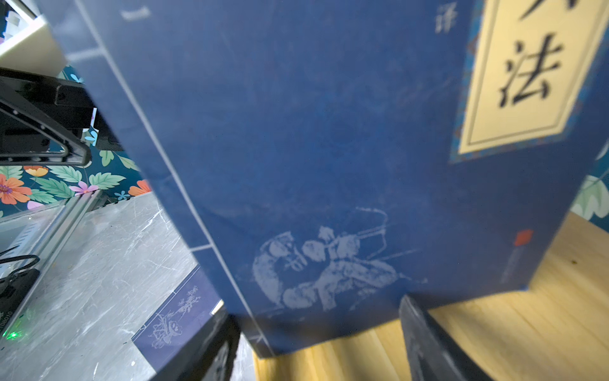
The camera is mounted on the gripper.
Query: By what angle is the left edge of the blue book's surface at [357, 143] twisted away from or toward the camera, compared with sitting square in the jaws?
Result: Toward the camera by 6 degrees.
